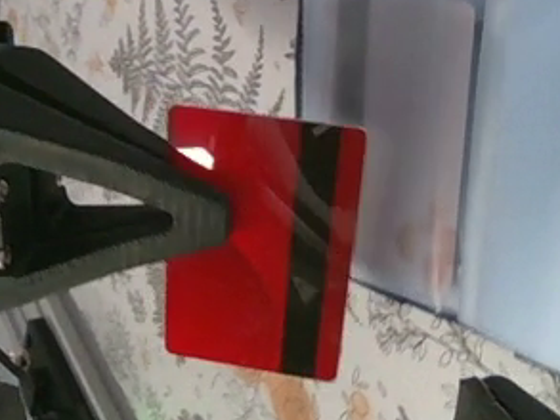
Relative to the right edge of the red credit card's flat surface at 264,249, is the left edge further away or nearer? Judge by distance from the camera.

further away

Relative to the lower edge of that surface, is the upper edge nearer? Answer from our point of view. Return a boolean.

true

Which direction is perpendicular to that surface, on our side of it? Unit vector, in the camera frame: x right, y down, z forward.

(-0.18, 0.47, -0.87)

